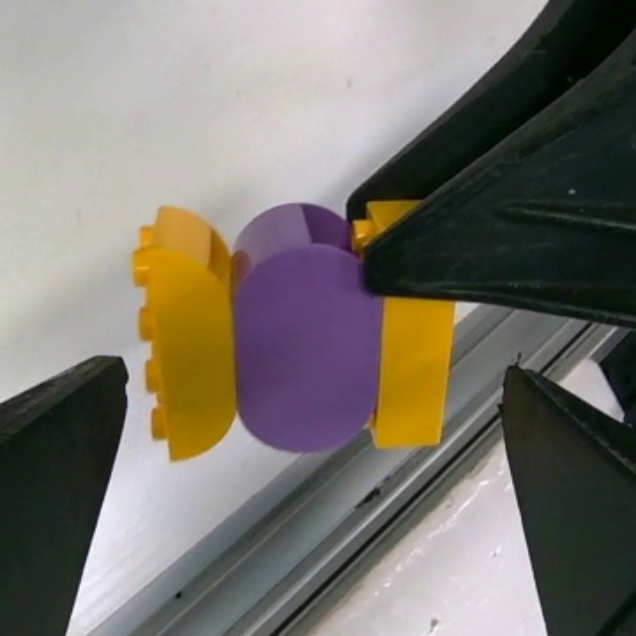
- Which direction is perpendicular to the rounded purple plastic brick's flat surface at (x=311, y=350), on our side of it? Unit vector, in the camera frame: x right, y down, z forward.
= [0.11, 0.43, -0.90]
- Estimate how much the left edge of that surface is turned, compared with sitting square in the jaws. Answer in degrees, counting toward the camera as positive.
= 8
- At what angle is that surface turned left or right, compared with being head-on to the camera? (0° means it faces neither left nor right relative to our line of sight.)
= 6° right
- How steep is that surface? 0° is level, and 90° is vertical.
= 33°
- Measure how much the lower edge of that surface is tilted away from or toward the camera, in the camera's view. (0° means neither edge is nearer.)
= 28° away
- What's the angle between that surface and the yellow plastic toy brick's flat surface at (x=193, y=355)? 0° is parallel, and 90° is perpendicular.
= 1°
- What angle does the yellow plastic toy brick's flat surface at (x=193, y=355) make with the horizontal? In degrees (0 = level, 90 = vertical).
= 32°
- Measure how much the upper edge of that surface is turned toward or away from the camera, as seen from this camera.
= 28° toward
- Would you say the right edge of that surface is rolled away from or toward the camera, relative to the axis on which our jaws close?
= away
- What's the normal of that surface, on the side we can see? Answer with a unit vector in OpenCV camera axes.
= [0.12, 0.41, -0.90]
